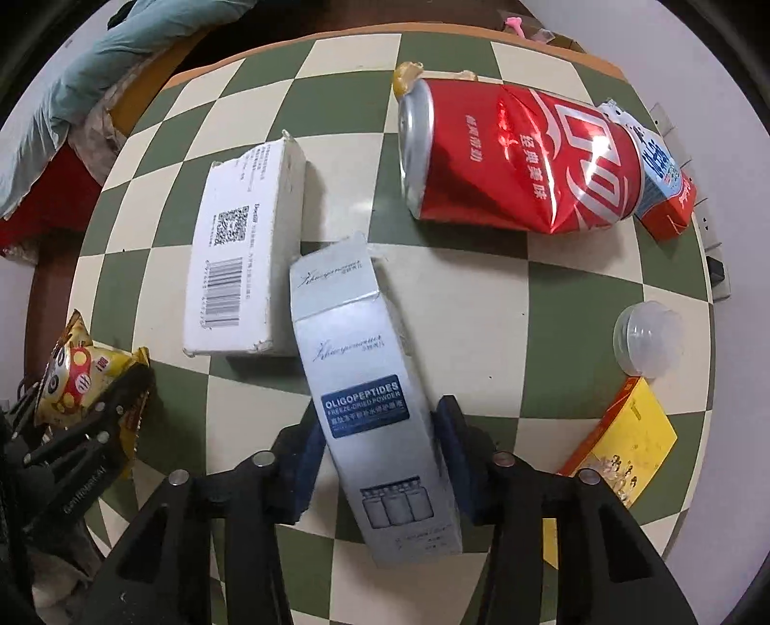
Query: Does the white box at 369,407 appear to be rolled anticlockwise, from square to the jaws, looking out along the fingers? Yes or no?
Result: yes
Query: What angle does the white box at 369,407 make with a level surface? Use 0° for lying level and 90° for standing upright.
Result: 4°
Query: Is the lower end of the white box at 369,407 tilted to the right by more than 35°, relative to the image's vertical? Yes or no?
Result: no
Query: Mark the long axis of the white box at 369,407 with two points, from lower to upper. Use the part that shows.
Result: 426,564 and 319,243
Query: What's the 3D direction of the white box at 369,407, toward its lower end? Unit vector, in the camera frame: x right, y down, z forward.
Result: x=0.31, y=0.91, z=-0.26
